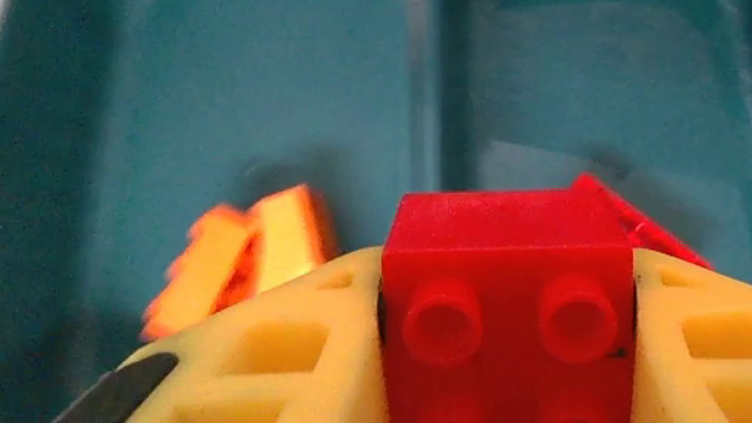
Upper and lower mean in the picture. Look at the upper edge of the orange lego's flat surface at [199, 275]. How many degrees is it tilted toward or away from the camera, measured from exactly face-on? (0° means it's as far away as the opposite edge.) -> 3 degrees away.
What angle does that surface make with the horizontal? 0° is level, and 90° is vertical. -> 2 degrees.
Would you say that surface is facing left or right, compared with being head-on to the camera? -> Left.
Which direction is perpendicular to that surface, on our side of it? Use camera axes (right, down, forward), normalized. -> (-0.22, -0.11, -0.97)
